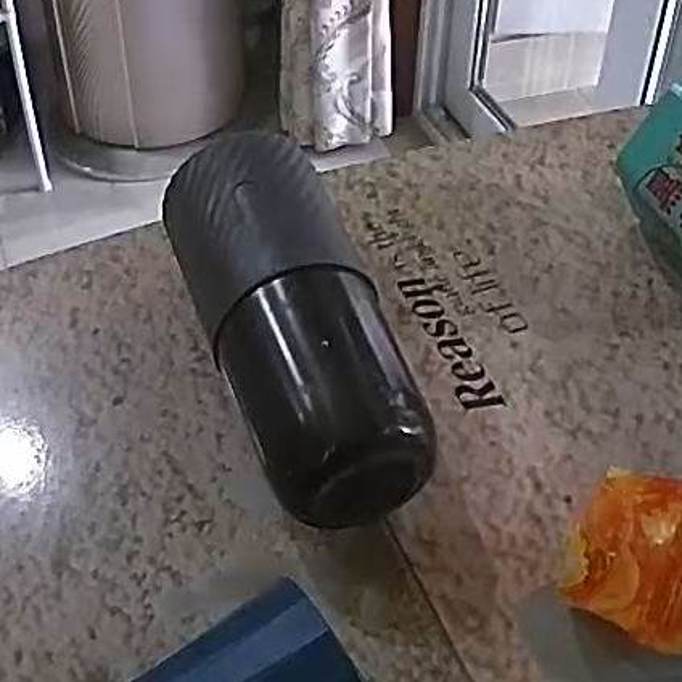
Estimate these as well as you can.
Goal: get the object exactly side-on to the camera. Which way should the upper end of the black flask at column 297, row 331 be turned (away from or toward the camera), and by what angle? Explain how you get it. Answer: Ends: upper column 215, row 140; lower column 382, row 522
Axis, lower to upper (right, down, forward): (-0.35, -0.76, 0.55)
Result: Turn it toward the camera by 37°.
